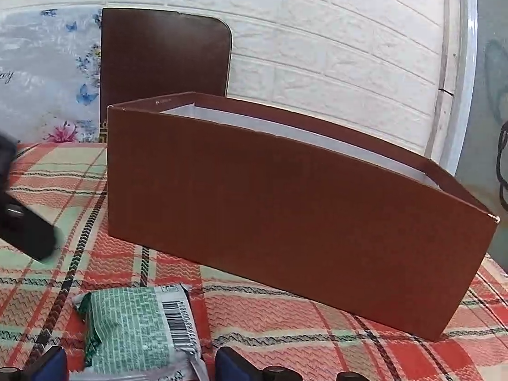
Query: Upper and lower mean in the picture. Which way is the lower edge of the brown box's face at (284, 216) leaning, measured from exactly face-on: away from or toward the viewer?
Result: away
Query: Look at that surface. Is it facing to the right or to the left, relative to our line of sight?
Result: left
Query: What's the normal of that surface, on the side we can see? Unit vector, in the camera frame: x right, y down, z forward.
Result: (-0.20, 0.33, -0.92)
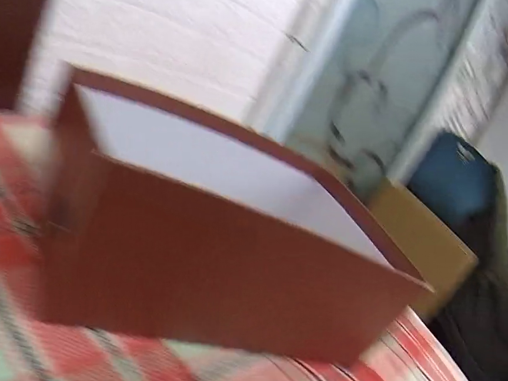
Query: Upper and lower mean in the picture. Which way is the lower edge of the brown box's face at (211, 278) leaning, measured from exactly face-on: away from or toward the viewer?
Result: away
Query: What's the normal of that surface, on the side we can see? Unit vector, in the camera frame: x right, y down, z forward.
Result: (0.36, 0.54, -0.76)
